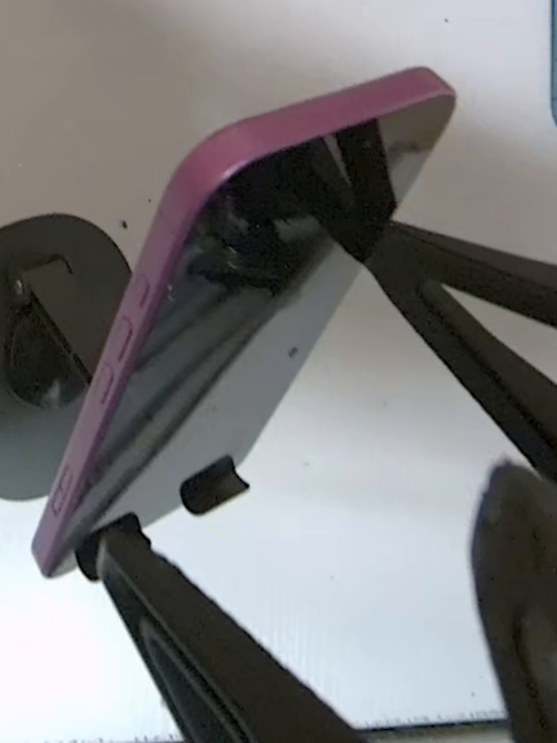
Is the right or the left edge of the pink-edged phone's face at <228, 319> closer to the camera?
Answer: the left edge
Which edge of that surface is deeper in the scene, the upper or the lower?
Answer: the lower edge
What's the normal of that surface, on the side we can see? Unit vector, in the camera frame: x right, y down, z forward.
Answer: (0.60, 0.75, -0.27)
